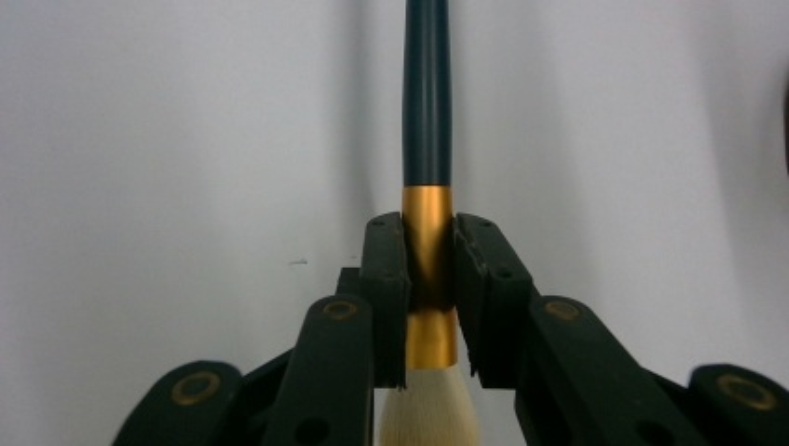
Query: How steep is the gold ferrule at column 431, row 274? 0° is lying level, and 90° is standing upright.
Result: 5 degrees.
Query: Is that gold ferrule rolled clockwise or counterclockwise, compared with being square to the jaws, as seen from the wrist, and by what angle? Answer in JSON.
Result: {"direction": "counterclockwise", "degrees": 4}
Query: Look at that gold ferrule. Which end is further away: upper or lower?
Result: Lower.
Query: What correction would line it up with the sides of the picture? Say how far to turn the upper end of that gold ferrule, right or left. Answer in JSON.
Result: {"turn": "right", "degrees": 3}
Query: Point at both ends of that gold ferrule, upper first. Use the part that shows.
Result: column 426, row 185 and column 436, row 368
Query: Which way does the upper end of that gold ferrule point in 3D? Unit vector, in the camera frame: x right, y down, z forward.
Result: x=-0.06, y=-0.99, z=-0.11
